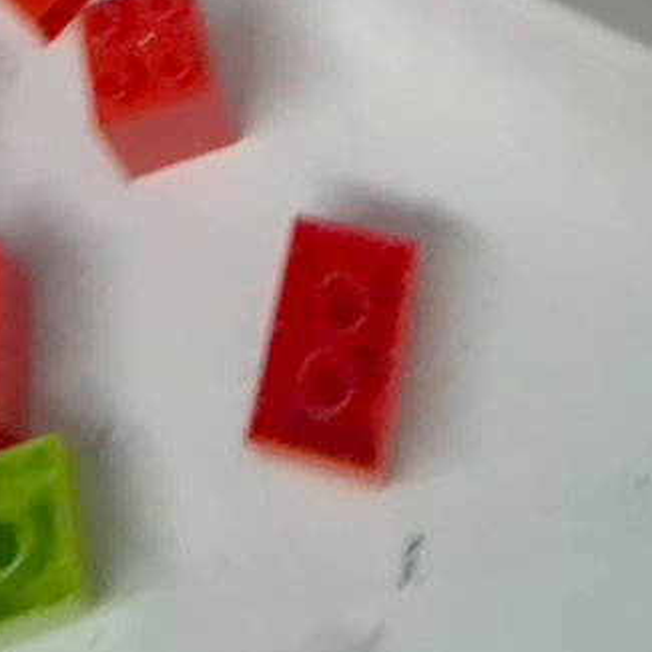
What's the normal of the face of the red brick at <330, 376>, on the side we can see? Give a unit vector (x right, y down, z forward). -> [-0.02, -0.18, -0.98]
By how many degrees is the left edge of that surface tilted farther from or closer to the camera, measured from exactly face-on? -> farther from the camera by 1 deg
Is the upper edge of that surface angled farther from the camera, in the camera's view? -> yes
